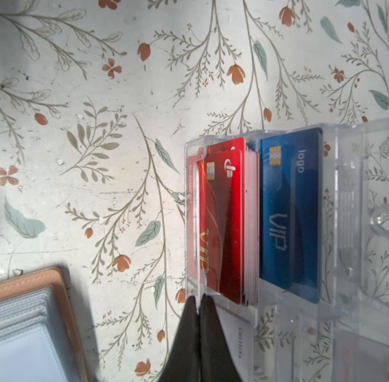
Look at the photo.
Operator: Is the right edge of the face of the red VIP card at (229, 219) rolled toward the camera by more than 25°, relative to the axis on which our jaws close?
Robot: Yes
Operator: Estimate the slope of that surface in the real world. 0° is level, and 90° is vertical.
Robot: 66°
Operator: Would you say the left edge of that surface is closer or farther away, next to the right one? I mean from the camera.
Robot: Farther away
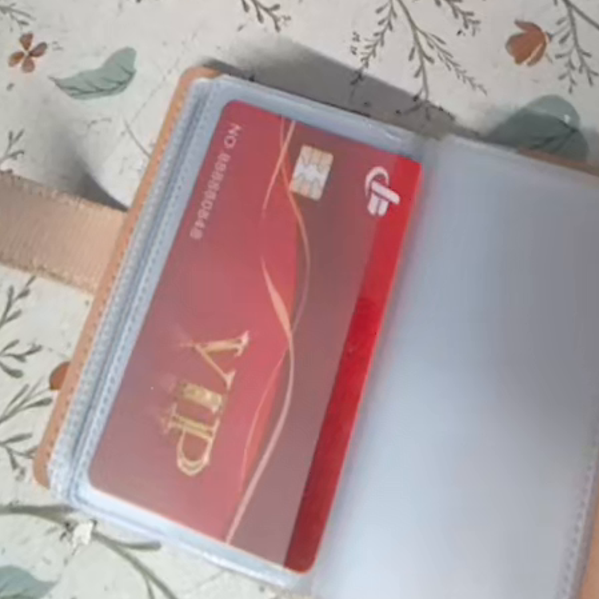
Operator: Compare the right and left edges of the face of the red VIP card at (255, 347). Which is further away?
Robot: Left
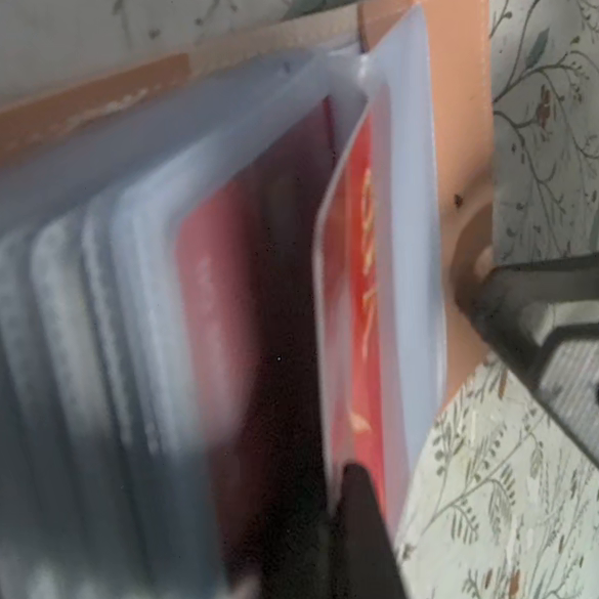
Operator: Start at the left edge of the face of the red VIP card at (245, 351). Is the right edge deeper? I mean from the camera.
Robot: Yes
